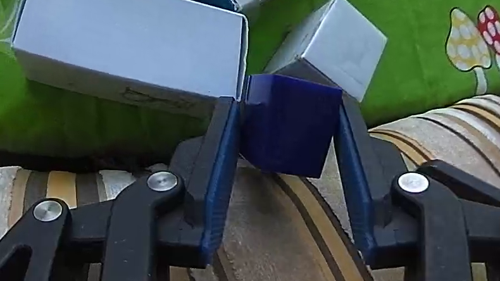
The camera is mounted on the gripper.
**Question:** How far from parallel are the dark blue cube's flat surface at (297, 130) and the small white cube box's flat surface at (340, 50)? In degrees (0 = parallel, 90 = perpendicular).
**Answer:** 29 degrees

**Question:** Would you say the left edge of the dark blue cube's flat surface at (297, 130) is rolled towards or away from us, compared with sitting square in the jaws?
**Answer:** Towards

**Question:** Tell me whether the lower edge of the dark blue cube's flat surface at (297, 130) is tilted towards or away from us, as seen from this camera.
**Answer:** Away

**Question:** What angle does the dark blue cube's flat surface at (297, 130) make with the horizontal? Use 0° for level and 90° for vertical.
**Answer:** 29 degrees

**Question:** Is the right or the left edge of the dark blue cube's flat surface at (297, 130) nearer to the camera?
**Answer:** Left

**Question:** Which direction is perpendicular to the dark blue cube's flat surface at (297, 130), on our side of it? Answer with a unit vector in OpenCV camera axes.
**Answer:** (0.12, 0.32, -0.94)

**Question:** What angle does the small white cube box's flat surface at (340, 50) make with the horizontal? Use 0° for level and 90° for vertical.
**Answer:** 1 degree

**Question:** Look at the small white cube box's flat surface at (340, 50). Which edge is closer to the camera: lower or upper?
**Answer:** Lower

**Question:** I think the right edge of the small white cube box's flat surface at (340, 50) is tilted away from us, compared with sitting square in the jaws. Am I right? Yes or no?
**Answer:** Yes

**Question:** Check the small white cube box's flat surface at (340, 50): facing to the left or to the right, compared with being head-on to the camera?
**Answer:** Right

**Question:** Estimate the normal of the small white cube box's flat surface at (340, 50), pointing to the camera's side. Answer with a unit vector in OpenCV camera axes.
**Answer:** (0.39, -0.10, -0.92)

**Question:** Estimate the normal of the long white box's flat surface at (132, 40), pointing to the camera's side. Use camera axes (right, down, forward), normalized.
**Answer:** (0.39, -0.06, -0.92)

